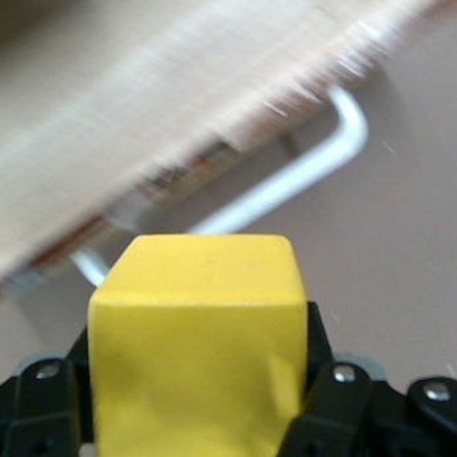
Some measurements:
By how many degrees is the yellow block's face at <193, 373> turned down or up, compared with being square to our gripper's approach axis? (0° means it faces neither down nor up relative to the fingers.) 1° up.
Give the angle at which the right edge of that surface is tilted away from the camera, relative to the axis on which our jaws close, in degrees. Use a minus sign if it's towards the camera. -1
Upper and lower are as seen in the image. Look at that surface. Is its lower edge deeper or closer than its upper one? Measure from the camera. Deeper.
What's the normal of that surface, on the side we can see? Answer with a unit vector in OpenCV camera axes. (-0.04, 0.26, -0.96)
